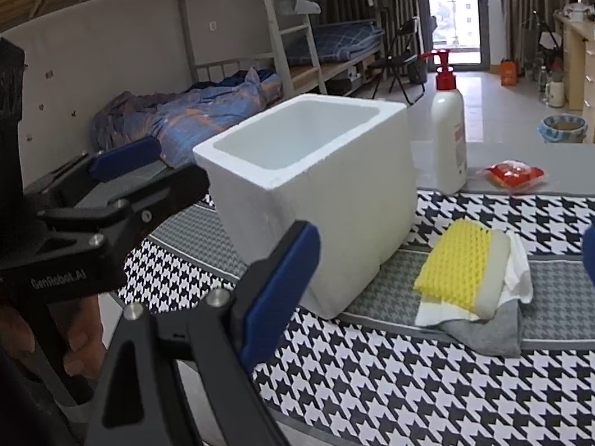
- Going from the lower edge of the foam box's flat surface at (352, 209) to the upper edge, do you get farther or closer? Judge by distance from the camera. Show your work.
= Normal (right, down, forward): (0.63, 0.30, -0.72)
Result: closer
